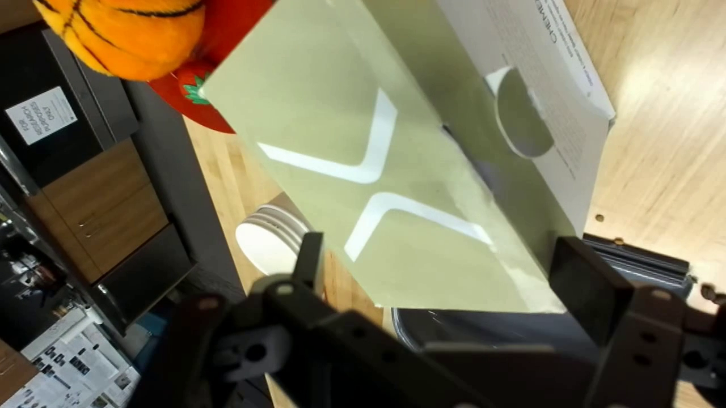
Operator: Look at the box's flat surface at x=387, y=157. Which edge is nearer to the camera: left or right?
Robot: right
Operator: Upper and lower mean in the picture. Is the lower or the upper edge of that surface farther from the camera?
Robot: lower
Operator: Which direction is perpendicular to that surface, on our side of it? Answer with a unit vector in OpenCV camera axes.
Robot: x=-0.52, y=0.60, z=-0.61
